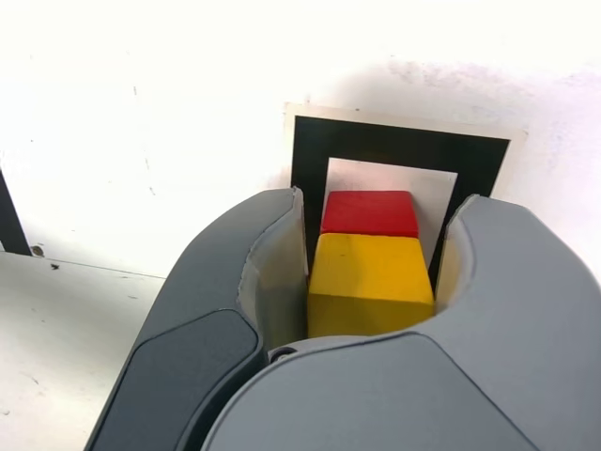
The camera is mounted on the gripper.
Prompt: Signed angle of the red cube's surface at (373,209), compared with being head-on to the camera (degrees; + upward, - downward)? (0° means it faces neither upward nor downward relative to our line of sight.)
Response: 64

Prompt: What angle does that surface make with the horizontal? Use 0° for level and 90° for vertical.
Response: 90 degrees

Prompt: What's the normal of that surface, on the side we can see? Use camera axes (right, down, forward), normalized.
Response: (-0.05, -0.88, -0.47)

